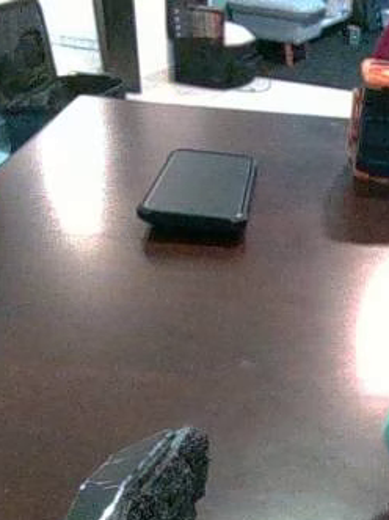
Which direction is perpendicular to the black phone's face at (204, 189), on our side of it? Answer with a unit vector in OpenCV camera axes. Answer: x=0.00, y=-0.90, z=-0.43
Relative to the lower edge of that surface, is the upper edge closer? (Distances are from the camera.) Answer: No
